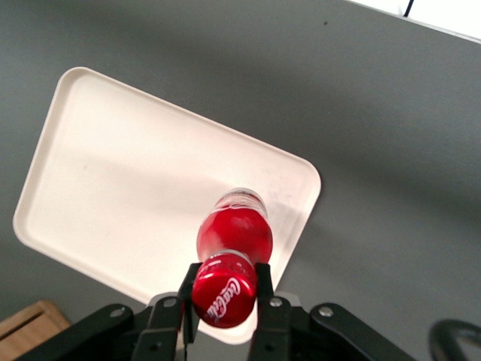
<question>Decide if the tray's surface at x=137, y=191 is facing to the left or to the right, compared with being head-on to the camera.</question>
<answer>left</answer>
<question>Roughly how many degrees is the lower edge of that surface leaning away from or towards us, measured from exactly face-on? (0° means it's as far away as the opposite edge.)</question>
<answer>away by 6 degrees</answer>
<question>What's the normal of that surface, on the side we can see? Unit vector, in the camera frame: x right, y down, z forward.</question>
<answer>(-0.13, 0.06, -0.99)</answer>
